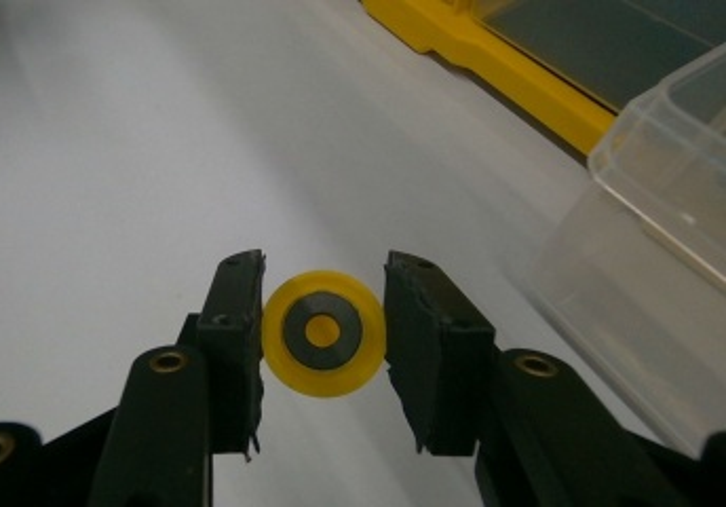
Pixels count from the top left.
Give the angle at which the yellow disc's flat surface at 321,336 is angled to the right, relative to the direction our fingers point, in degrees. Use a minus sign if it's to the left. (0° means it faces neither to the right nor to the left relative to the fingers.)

0

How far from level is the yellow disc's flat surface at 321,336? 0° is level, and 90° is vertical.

20 degrees

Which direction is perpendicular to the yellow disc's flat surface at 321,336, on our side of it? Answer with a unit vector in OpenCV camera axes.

(0.18, -0.19, -0.96)

